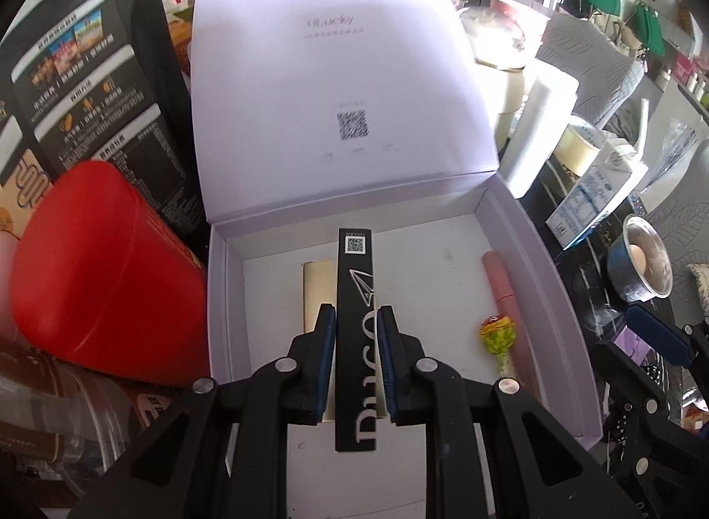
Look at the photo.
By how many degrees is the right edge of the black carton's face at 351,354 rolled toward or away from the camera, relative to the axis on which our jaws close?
3° away
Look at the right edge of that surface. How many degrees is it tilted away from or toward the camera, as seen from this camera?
4° away
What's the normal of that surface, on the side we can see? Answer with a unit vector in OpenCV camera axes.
x=0.08, y=-0.45, z=-0.89
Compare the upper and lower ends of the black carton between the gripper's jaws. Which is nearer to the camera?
lower
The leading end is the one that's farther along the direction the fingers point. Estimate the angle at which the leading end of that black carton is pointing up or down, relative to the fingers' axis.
44° up
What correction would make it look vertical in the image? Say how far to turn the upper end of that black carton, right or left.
turn it 1° right
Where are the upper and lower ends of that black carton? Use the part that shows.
352,228 and 357,452
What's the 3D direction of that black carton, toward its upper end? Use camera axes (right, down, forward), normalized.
x=-0.02, y=-0.89, z=0.45
